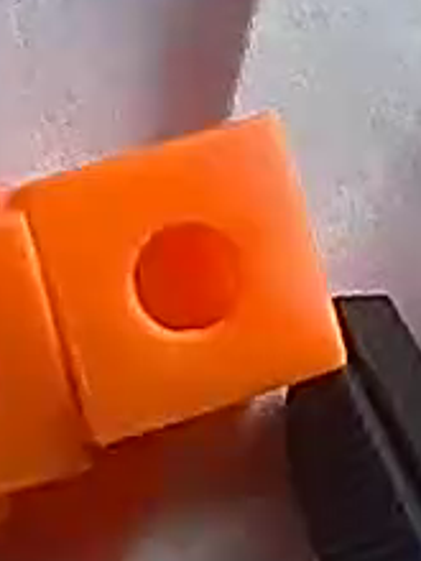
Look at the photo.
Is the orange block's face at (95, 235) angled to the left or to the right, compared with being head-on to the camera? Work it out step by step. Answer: Normal (right, down, forward): x=0.23, y=-0.07, z=-0.97
Result: to the right
